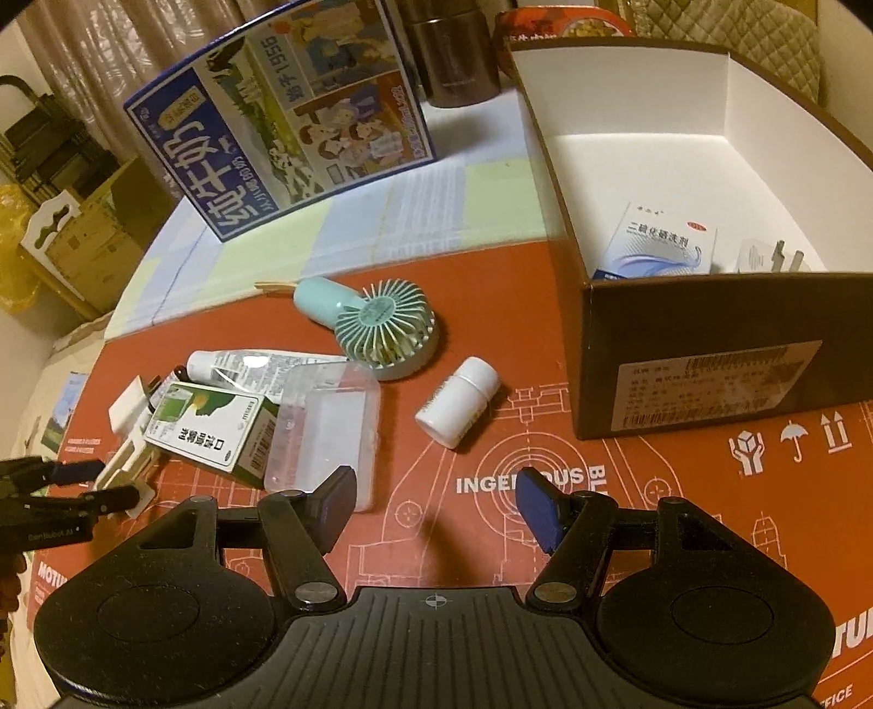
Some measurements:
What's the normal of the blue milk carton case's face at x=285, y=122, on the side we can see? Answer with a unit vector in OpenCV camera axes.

[0.13, 0.80, -0.58]

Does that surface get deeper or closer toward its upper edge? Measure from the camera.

closer

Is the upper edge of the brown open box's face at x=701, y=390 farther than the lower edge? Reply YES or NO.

NO

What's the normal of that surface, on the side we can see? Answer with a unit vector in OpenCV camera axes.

[-0.06, 0.83, -0.56]

